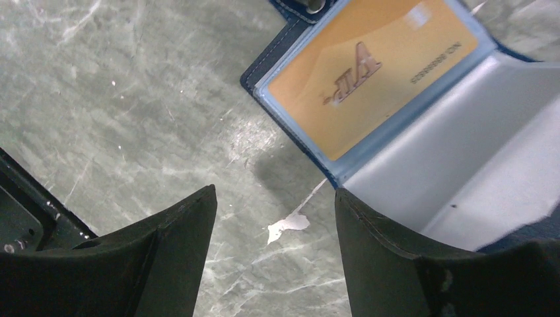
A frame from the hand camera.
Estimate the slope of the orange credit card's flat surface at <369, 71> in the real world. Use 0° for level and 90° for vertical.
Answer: 1 degree
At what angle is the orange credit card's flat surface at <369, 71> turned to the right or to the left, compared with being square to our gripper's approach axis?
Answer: 17 degrees to the left
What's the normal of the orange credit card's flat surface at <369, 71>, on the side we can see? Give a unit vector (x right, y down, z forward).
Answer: x=-0.26, y=0.24, z=-0.94
